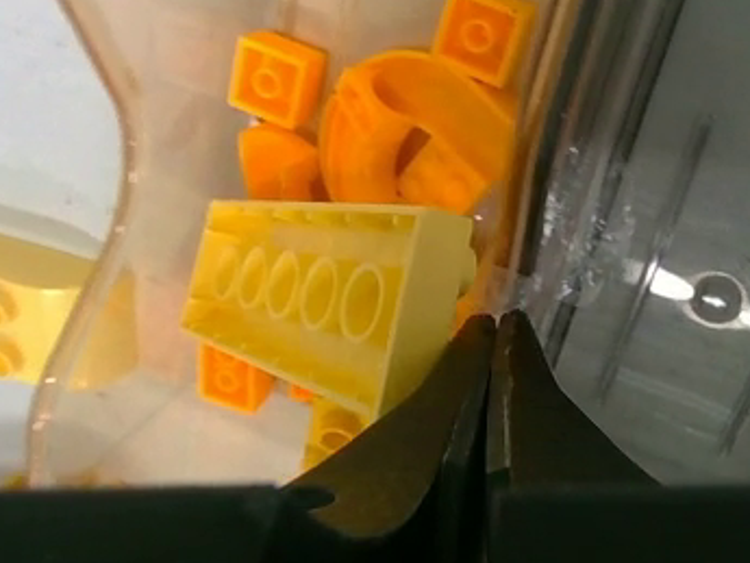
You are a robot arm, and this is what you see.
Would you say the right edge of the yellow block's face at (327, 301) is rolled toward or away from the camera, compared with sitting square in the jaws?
Toward the camera.
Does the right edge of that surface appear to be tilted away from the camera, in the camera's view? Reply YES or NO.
NO
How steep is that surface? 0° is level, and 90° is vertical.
45°.
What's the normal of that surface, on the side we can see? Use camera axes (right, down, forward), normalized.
(-0.77, -0.20, -0.61)
